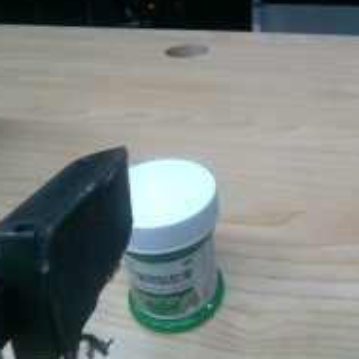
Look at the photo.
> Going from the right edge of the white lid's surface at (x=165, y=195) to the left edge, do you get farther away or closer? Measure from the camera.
Farther away
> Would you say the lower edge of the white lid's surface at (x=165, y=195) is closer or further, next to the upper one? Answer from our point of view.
Closer
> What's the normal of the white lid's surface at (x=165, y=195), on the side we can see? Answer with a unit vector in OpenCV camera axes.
x=-0.11, y=-0.79, z=-0.60
